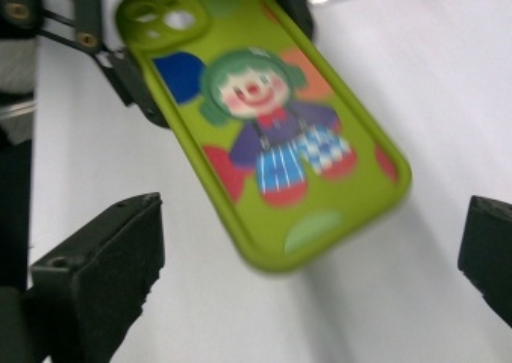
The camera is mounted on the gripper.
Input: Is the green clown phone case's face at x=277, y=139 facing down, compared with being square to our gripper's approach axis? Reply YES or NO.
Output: NO
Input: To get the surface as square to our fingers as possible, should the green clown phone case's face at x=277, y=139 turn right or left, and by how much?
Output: Turn it left by 3 degrees
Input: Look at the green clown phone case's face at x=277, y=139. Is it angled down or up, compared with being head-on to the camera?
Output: Up
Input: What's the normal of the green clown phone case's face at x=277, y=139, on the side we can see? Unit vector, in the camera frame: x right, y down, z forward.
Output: [-0.02, -0.39, -0.92]
